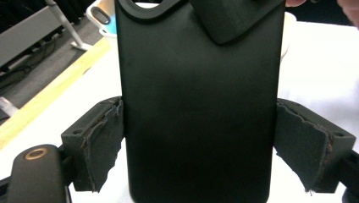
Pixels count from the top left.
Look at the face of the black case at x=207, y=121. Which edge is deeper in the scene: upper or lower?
Lower.
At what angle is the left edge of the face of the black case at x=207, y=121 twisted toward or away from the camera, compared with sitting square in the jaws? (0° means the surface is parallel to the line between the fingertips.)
2° away.
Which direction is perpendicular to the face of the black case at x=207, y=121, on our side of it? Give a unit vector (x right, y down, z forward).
(-0.04, 0.10, -0.99)
